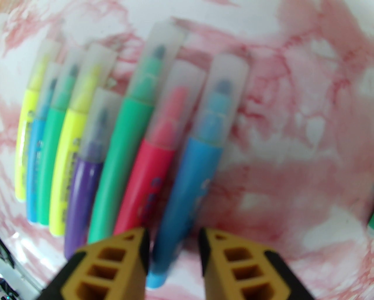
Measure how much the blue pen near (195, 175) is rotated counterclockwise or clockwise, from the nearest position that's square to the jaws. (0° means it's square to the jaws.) 21° clockwise
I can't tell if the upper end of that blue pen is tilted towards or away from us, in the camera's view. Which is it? Towards us
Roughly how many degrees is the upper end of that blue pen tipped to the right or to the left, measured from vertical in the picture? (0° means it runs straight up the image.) 20° to the right
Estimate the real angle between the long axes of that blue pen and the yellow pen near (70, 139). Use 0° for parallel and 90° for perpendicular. 8°
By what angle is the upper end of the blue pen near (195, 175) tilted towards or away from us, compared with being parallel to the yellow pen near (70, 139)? 5° away from us
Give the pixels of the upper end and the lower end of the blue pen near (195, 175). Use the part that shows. (233, 55) and (148, 288)
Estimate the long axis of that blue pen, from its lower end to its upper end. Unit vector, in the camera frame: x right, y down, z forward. (0.32, -0.94, -0.09)
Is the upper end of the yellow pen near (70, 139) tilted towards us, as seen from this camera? Yep
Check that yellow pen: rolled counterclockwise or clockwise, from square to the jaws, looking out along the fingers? Clockwise
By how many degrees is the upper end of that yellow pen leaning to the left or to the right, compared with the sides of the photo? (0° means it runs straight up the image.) 14° to the right
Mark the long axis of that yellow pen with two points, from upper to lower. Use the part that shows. (104, 46) and (55, 235)
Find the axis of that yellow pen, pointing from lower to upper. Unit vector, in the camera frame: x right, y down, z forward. (0.40, -0.90, -0.18)
